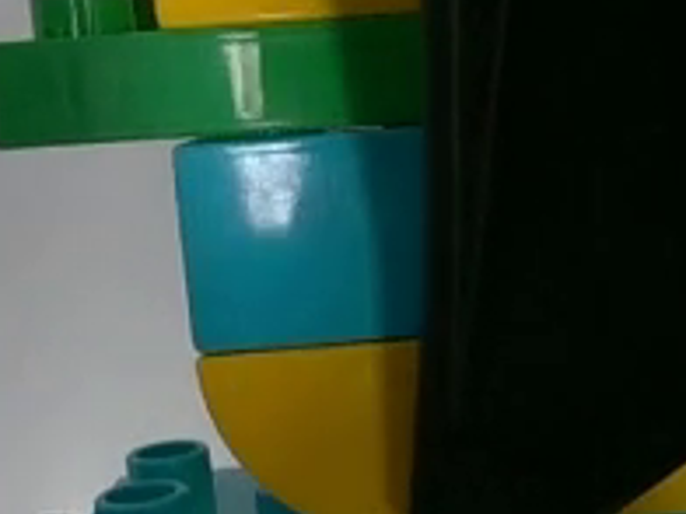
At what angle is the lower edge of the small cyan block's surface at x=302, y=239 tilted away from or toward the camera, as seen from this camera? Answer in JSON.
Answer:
{"direction": "away", "degrees": 6}
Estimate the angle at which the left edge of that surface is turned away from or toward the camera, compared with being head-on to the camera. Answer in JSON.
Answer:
{"direction": "away", "degrees": 5}
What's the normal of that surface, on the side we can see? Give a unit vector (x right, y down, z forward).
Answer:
[-0.07, 0.12, -0.99]
